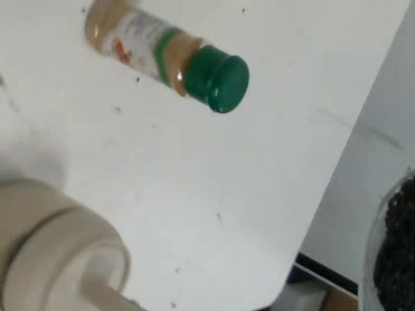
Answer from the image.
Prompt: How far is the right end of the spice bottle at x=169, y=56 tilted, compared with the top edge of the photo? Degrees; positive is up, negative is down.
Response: -26

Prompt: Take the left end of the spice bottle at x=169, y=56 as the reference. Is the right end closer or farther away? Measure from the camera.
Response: closer

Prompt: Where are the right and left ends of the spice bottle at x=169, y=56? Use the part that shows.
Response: x=244, y=93 and x=87, y=17

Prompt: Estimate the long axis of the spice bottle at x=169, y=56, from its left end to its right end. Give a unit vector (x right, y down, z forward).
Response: [0.78, 0.39, -0.48]

